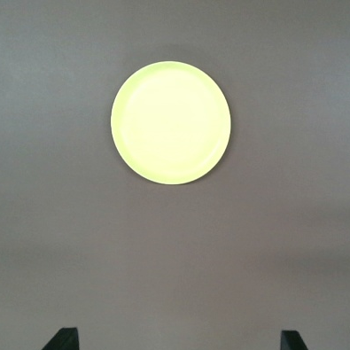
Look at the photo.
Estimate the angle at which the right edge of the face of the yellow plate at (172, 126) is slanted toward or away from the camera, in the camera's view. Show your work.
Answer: Normal (right, down, forward): [-0.10, 0.13, -0.99]
Result: toward by 6 deg
